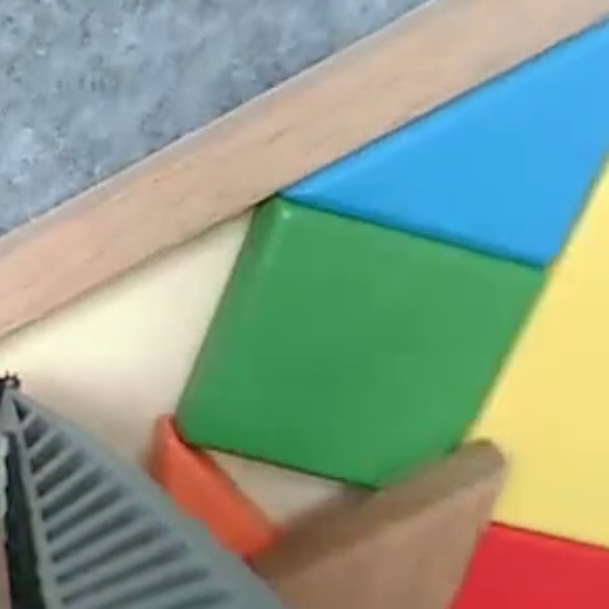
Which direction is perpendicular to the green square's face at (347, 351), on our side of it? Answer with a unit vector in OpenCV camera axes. x=0.26, y=0.34, z=-0.90
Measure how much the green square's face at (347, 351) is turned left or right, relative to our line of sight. 19 deg right
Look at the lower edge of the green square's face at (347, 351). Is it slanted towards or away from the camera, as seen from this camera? away
